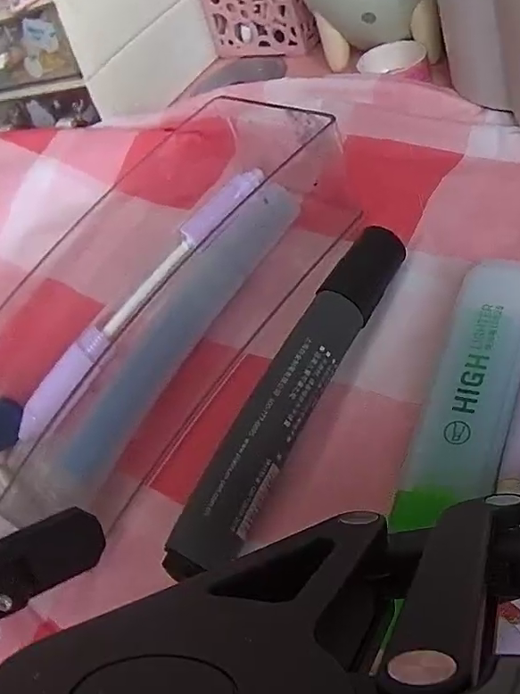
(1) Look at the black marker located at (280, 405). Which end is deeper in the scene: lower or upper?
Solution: Upper
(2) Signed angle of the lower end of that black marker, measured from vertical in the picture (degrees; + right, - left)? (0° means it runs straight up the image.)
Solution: -30
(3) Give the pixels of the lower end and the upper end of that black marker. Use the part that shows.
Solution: (186, 585) and (390, 232)
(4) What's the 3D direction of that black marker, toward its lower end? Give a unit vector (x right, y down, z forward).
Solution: (-0.53, 0.77, -0.36)
